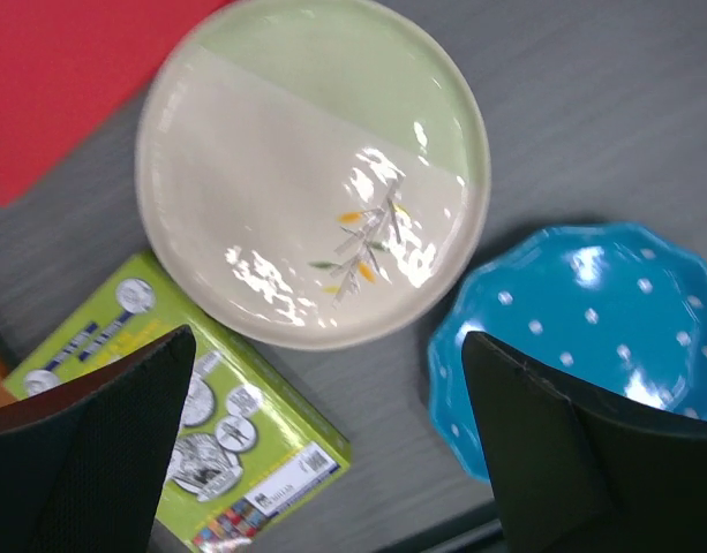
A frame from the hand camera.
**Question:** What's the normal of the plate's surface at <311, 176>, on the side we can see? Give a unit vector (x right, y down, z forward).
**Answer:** (0.04, 0.24, -0.97)

